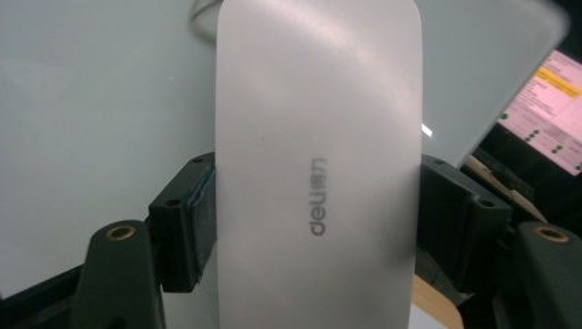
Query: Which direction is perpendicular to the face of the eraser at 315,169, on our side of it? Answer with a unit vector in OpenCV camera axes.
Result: x=0.02, y=0.03, z=-1.00
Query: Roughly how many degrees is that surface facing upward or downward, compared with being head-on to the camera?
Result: down by 2 degrees
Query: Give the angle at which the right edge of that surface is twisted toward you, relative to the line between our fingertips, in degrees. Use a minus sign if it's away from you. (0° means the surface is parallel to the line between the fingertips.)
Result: -1
